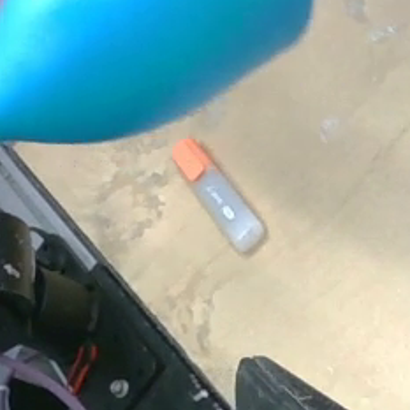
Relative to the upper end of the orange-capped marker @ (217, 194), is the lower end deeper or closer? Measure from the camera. Closer
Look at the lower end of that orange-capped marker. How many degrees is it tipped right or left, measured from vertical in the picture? 37 degrees right
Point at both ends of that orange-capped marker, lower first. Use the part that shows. (255, 245) and (178, 143)
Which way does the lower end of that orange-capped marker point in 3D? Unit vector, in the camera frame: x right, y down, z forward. (0.44, 0.61, -0.66)
